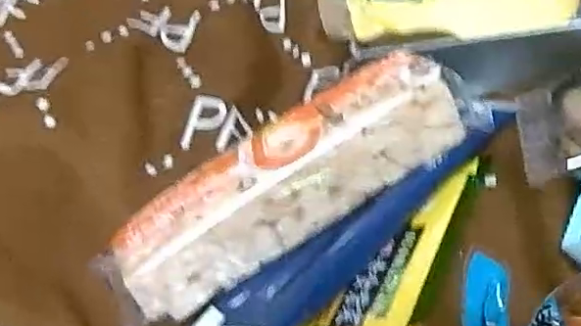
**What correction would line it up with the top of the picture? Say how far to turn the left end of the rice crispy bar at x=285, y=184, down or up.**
Turn it up by 34°.

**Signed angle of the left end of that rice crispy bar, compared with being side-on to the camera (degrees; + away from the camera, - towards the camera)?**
-4

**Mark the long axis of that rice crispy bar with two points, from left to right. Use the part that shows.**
x=128, y=295 and x=449, y=80

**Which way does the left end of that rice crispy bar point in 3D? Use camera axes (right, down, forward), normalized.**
[-0.84, 0.53, -0.09]

